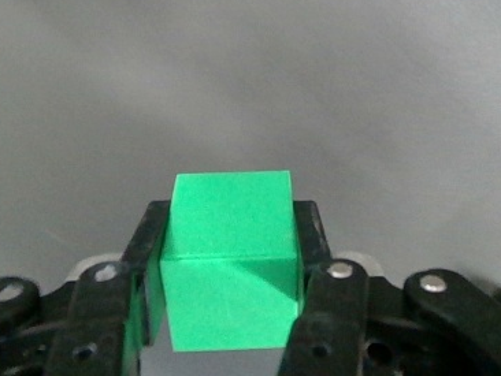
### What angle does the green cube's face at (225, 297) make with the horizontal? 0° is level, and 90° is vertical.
5°

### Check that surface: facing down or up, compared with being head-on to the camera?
Down

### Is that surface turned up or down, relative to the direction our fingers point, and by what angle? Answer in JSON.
{"direction": "down", "degrees": 17}

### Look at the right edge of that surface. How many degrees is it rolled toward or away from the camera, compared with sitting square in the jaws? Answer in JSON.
{"direction": "away", "degrees": 2}

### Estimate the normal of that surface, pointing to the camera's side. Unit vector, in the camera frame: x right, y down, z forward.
(0.01, 0.59, -0.81)

